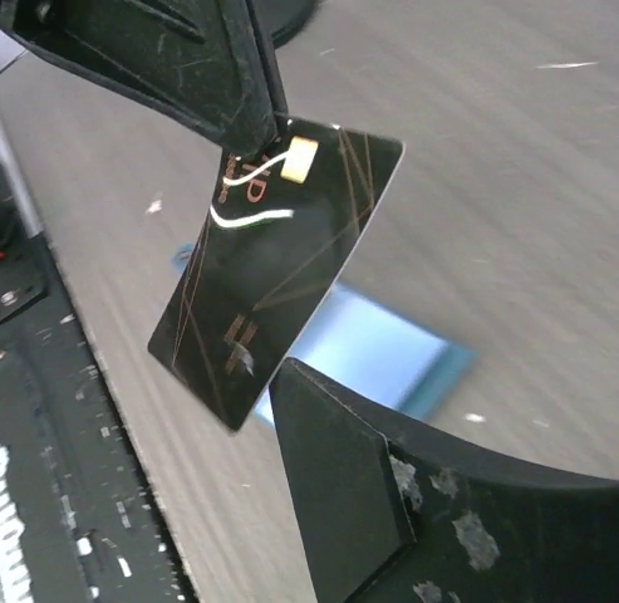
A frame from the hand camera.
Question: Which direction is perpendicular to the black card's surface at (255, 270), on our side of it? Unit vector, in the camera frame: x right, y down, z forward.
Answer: (-0.39, -0.20, -0.90)

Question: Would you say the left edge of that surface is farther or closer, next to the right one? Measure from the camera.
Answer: farther

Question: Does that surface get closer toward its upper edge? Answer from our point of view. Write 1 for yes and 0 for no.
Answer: 0

